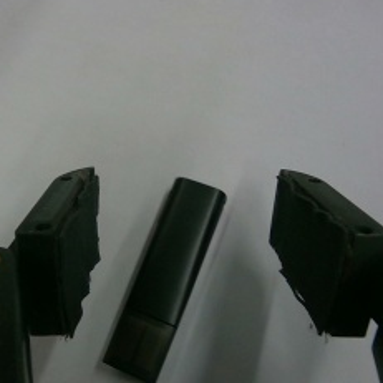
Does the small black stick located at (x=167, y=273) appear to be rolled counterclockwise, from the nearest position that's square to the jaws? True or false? False
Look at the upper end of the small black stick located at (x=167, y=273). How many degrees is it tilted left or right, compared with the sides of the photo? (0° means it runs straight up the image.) 21° right
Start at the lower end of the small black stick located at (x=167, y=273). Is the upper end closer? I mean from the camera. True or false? False
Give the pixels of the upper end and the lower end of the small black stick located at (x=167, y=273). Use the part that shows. (x=202, y=182) and (x=127, y=374)
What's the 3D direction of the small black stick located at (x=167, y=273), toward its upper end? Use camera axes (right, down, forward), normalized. (0.34, -0.85, 0.41)
